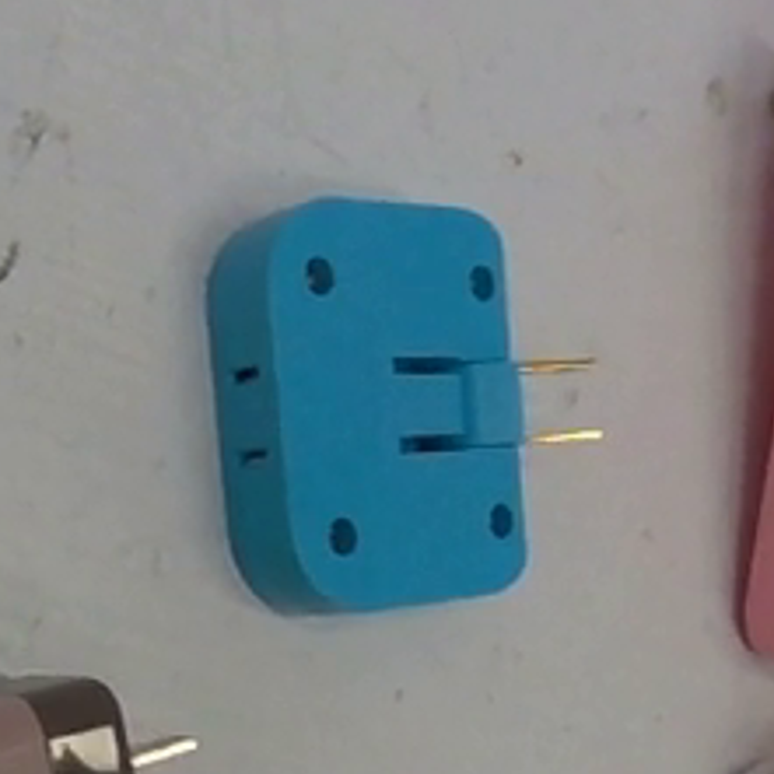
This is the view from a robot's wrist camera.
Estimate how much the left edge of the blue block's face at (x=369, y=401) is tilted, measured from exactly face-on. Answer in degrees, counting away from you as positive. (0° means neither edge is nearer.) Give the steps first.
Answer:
Normal (right, down, forward): x=0.67, y=-0.14, z=-0.73
Result: -42
